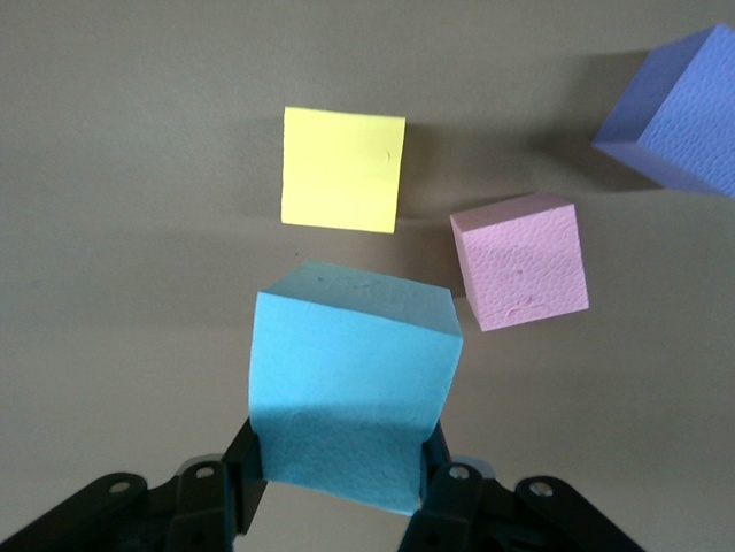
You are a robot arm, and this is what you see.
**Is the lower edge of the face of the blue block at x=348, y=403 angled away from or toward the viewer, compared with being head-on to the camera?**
away from the viewer

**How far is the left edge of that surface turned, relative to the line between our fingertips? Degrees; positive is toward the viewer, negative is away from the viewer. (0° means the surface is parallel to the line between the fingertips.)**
-6

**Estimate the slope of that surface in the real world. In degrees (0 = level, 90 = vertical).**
3°

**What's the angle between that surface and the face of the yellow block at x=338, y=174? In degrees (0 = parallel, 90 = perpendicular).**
4°

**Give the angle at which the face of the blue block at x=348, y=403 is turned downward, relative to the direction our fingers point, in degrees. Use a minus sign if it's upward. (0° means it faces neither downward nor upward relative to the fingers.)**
11

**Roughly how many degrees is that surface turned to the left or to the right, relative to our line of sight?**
to the left by 10°

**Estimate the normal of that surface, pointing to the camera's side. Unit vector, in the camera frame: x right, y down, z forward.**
x=-0.11, y=0.27, z=-0.96

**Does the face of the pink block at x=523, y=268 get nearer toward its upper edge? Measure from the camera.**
yes

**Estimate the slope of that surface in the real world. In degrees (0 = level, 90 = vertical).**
1°

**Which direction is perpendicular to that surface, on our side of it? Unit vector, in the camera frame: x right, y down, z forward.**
x=-0.07, y=0.26, z=-0.96

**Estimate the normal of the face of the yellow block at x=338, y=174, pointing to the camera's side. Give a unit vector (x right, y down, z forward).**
x=-0.04, y=0.29, z=-0.96

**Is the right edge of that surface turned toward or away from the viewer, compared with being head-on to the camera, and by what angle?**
toward the viewer by 6°

